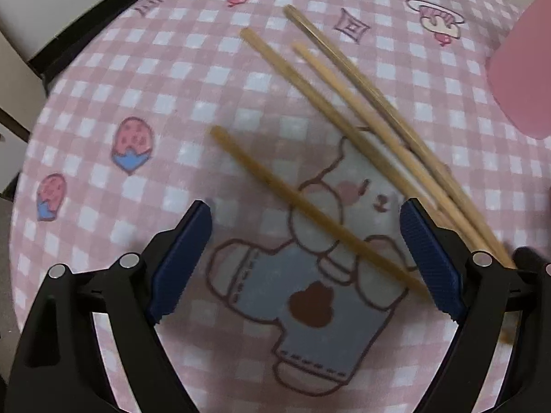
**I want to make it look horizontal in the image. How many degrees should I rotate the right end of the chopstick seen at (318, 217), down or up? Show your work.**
Ends: right (431, 294); left (210, 130)
Result: Turn it 37 degrees up.

